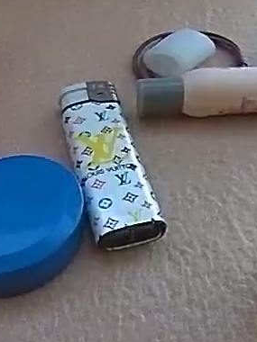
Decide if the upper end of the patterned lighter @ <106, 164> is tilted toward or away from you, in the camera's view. away
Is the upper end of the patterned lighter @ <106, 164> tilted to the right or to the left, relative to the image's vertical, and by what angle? 18 deg left
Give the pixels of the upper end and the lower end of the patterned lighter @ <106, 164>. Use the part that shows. <81, 80> and <134, 247>
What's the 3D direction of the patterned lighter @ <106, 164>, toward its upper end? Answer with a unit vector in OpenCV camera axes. (-0.26, -0.66, 0.70)
